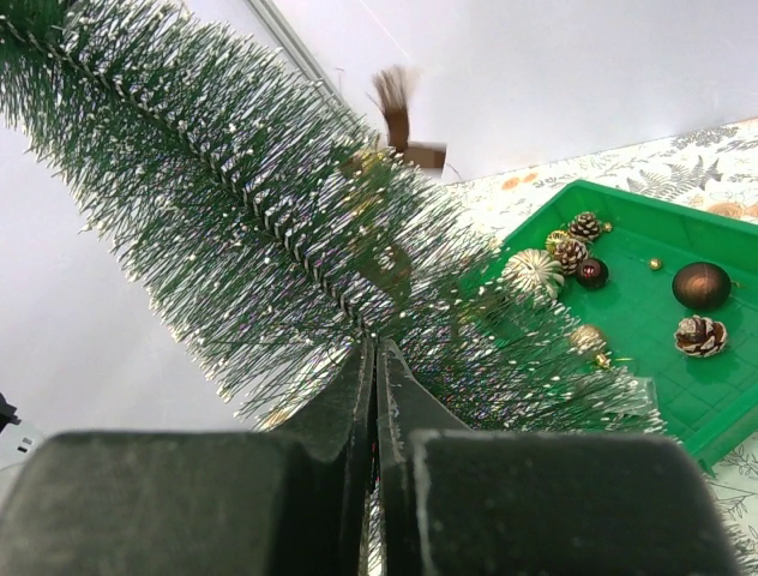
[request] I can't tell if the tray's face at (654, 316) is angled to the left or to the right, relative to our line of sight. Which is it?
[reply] to the left
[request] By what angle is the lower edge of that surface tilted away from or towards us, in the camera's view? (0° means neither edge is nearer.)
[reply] towards us by 40°
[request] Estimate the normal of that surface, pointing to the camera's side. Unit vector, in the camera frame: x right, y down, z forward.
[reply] x=-0.60, y=-0.65, z=-0.47
